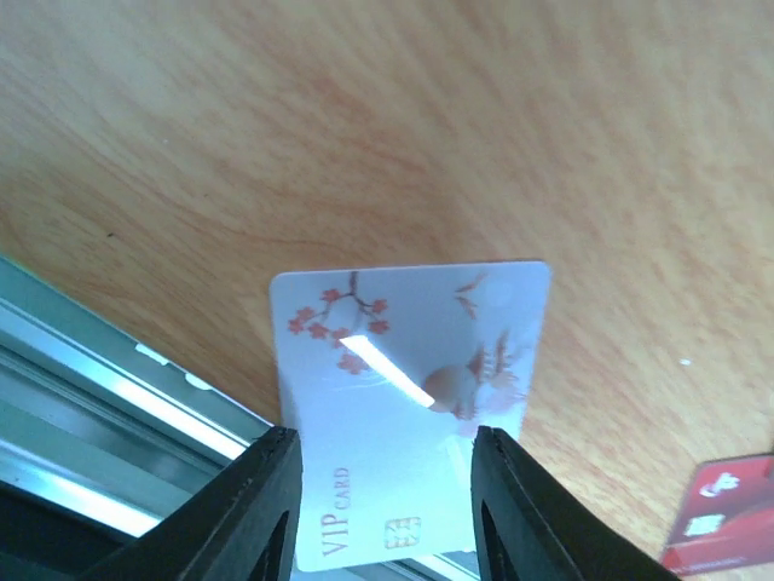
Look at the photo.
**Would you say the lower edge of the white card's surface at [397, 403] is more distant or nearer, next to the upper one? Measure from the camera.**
More distant

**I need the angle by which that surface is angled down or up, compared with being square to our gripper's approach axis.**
0°

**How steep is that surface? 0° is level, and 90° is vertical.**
1°

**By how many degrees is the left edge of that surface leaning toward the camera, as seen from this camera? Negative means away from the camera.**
13

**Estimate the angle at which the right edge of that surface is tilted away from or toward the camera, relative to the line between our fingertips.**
Away by 10°

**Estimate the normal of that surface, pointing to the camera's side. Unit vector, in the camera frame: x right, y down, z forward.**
(0.16, 0.44, -0.88)

